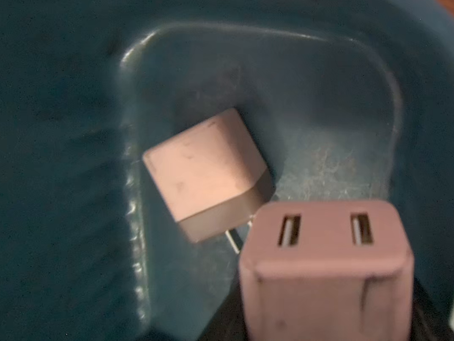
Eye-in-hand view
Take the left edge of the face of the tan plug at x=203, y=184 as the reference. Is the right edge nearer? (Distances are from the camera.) Yep
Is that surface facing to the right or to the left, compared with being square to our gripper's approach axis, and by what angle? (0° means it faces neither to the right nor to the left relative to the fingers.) 3 deg left
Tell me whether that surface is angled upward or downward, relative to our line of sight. Down
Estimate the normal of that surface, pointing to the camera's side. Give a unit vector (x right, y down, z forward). (-0.35, 0.39, -0.85)
